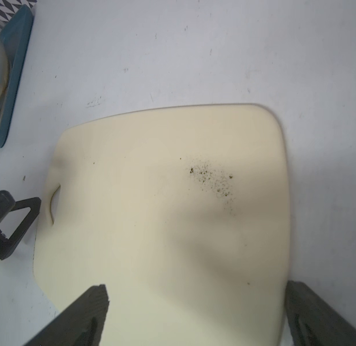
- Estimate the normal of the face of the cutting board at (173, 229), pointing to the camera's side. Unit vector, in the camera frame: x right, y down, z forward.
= [-0.55, -0.19, -0.81]
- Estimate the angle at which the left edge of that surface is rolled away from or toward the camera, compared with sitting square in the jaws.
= 35 deg away from the camera
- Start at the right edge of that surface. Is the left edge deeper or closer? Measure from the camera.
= deeper
